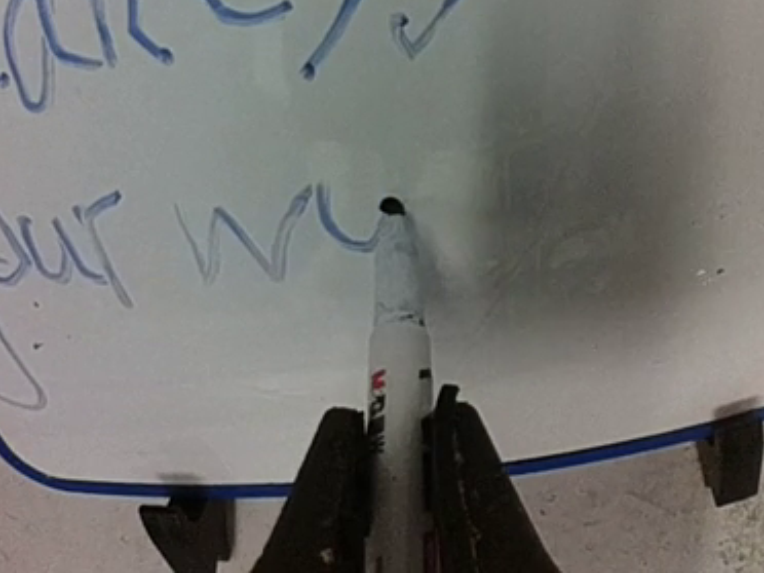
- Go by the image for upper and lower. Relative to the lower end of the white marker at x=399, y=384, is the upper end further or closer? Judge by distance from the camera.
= further
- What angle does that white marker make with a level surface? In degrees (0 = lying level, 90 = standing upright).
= 35°
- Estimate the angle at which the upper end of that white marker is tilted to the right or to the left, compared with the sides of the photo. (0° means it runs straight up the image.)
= 1° left
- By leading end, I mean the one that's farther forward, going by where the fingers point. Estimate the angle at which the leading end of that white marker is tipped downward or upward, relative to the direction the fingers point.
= 7° down
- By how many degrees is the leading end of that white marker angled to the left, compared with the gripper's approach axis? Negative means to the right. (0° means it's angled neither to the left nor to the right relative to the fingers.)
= 0
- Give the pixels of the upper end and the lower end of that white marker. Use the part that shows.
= x=397, y=198 and x=400, y=572
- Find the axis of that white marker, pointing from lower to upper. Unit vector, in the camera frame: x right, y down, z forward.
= [0.01, -0.58, 0.81]
